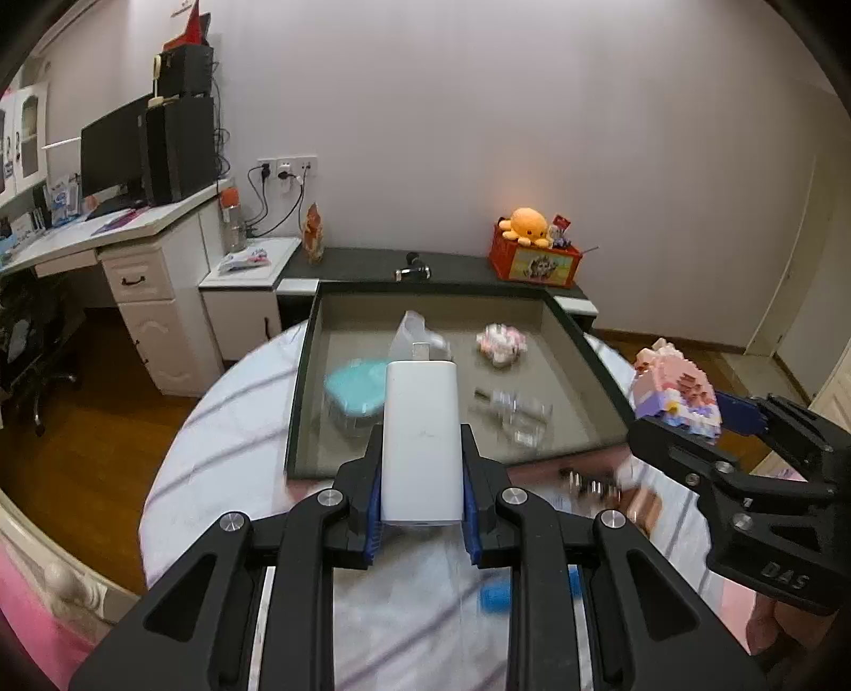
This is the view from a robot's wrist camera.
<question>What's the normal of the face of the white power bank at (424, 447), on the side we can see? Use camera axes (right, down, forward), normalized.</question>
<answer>(0.03, -0.52, -0.85)</answer>
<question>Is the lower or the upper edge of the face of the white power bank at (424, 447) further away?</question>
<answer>the upper edge</answer>
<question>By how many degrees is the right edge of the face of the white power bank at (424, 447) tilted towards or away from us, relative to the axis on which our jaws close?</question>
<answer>0 deg</answer>
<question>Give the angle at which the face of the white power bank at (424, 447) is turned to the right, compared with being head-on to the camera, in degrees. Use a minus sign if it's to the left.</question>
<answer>2</answer>
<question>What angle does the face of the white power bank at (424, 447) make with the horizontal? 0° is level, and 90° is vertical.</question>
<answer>19 deg</answer>
